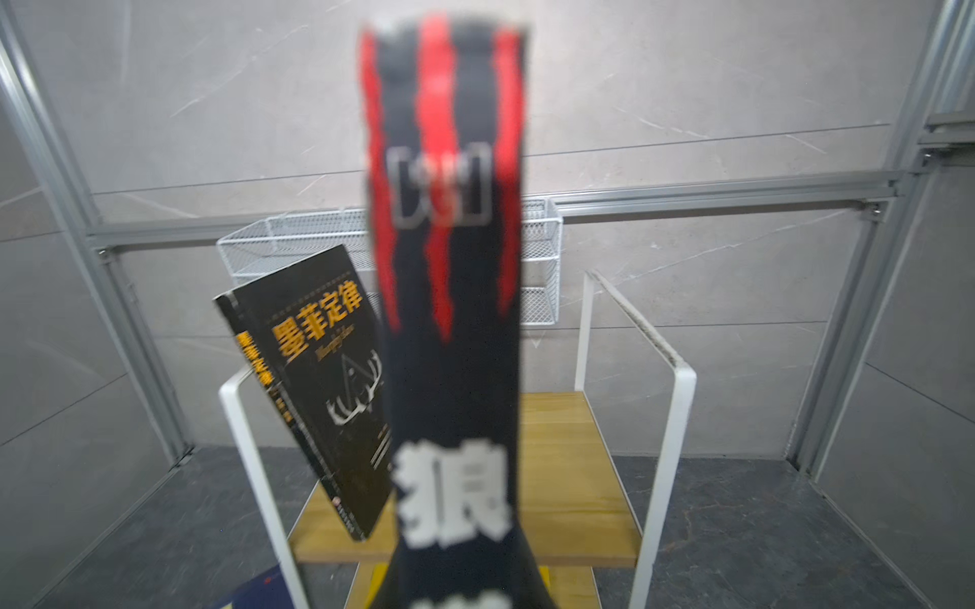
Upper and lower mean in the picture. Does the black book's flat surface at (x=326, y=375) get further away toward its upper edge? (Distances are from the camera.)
Yes
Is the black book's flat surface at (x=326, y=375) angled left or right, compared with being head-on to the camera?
Right
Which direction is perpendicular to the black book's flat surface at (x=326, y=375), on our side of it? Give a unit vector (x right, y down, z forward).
(0.94, -0.25, -0.25)
